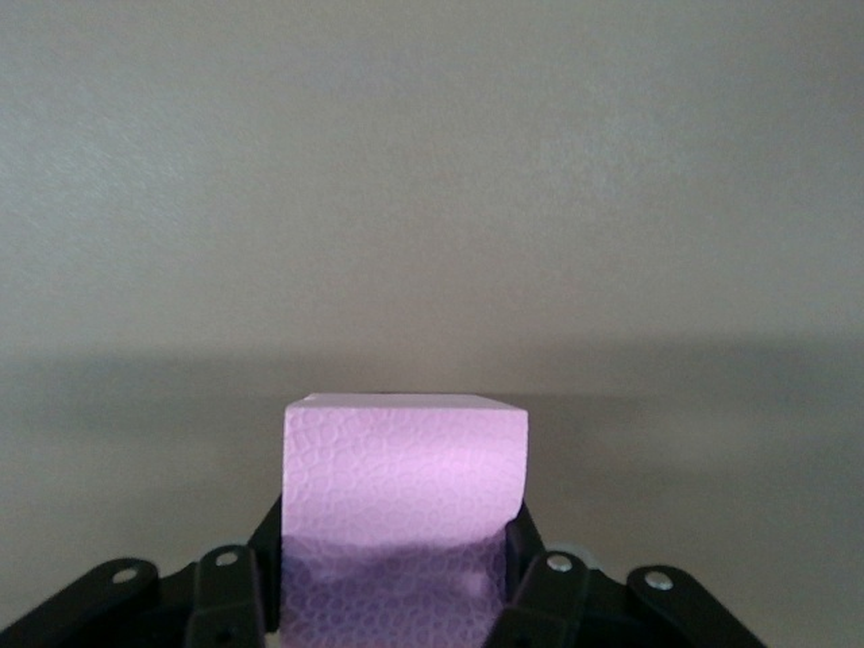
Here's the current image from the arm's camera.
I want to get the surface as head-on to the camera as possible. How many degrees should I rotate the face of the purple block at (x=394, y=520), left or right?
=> turn it left by 4 degrees
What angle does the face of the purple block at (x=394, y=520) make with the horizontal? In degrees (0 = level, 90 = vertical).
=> 8 degrees
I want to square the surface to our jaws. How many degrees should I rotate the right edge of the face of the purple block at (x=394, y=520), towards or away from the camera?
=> turn it towards the camera by 8 degrees
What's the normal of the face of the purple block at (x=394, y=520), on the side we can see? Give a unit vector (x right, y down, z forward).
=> [0.13, 0.00, -0.99]
